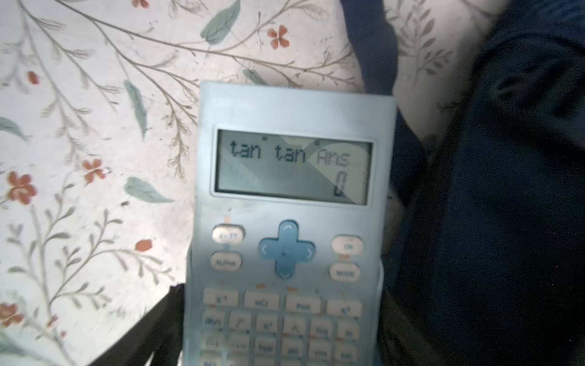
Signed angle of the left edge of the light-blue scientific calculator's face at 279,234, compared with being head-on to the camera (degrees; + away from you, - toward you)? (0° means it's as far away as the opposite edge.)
0
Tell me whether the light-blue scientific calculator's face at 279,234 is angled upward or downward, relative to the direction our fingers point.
upward
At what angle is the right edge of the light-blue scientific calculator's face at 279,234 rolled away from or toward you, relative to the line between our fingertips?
0 deg
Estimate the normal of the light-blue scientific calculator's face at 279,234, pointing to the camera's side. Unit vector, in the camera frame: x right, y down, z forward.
x=0.06, y=0.03, z=-1.00
